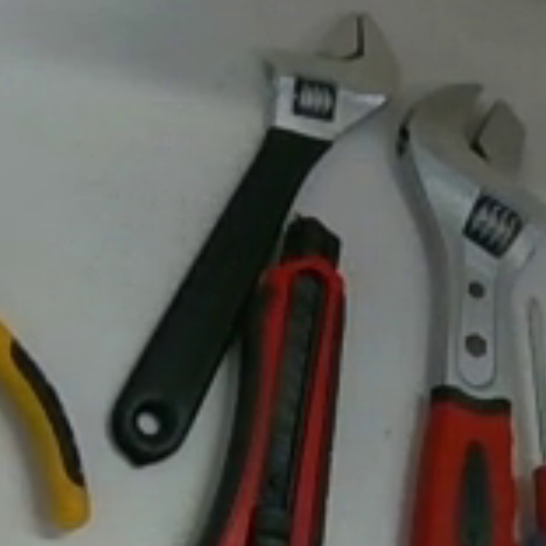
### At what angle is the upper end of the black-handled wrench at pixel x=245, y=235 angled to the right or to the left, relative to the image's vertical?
29 degrees to the right.

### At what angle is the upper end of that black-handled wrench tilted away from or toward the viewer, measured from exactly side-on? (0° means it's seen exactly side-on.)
30 degrees away from the viewer.

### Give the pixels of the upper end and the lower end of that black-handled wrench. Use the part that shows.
x=364, y=16 and x=124, y=457

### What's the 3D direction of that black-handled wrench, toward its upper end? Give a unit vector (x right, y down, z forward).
(0.41, -0.78, 0.47)

